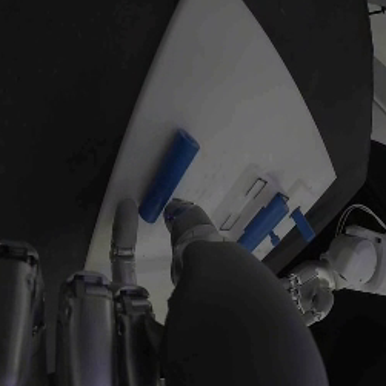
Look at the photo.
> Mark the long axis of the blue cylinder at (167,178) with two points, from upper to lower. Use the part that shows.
(190,136) and (145,220)
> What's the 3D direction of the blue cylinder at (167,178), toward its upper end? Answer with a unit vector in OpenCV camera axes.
[0.56, -0.70, -0.44]
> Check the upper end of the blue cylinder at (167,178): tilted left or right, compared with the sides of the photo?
right
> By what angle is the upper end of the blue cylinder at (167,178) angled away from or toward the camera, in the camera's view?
toward the camera by 29°
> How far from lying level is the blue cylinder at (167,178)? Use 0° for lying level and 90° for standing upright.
3°
